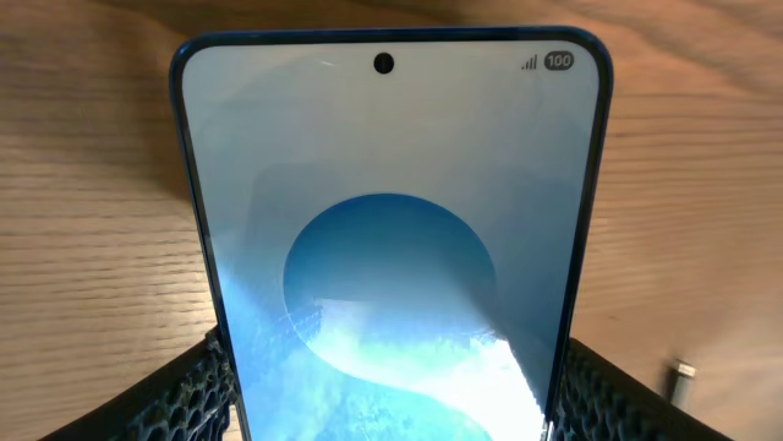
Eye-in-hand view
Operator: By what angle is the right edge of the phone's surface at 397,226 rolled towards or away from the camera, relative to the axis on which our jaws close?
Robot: 1° towards
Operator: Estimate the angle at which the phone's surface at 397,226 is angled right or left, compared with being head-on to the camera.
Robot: 1° left
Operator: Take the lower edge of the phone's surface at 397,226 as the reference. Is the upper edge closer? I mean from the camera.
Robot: Yes
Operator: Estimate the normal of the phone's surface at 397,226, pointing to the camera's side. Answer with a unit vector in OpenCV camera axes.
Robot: (-0.03, 0.33, -0.94)
